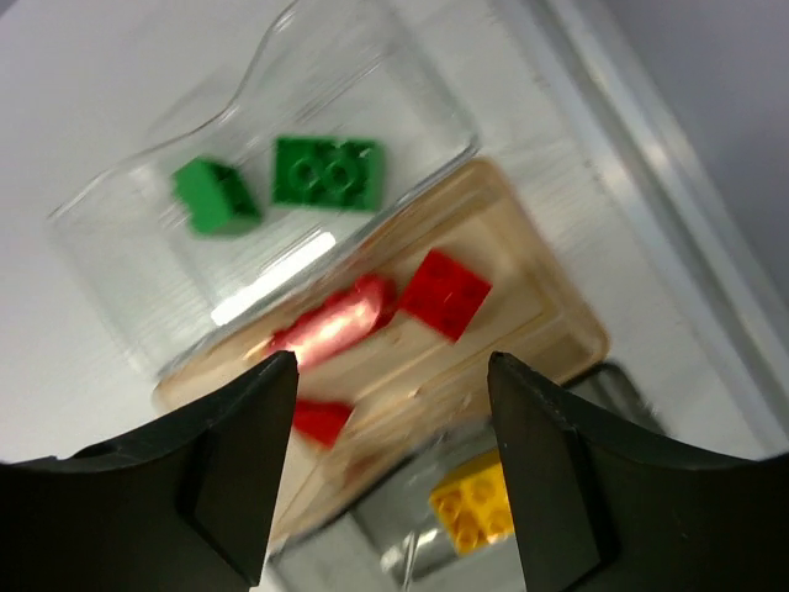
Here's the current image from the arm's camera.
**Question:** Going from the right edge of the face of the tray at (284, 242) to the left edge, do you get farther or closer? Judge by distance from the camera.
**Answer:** Farther.

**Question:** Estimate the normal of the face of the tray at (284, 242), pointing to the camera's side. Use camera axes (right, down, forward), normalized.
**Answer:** x=-0.18, y=0.12, z=-0.98

